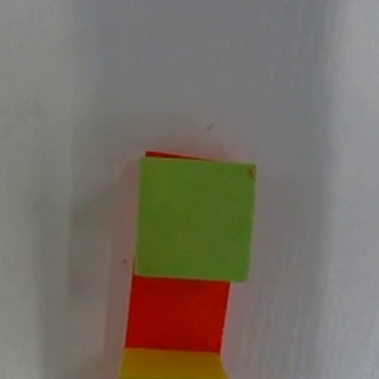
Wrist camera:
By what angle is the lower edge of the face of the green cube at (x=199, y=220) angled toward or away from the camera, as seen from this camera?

Away by 4°.

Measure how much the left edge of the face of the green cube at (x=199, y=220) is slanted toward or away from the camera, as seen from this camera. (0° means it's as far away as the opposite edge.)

Toward by 3°.

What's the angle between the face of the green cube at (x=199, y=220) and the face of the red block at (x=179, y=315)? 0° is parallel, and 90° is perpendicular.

3°.

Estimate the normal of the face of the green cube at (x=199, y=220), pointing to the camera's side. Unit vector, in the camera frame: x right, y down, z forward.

x=0.03, y=0.02, z=-1.00

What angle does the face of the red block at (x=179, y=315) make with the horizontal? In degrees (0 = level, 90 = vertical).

2°.

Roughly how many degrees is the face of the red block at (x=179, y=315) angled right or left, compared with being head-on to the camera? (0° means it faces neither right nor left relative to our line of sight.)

Right by 1°.

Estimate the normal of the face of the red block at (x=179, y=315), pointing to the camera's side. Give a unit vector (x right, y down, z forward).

x=0.03, y=-0.03, z=-1.00

